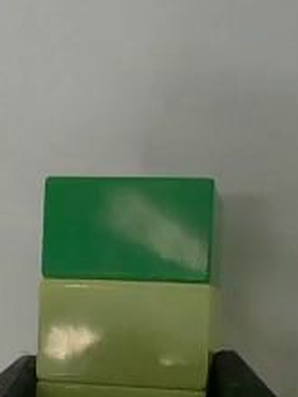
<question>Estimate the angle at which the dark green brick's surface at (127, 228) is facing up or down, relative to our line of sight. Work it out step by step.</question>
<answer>Normal (right, down, forward): (-0.10, -0.17, -0.98)
Result: 8° up</answer>
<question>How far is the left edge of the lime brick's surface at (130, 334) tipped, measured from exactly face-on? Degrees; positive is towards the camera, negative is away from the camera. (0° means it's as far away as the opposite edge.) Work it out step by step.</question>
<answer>Normal (right, down, forward): (-0.10, -0.12, -0.99)
Result: -7</answer>
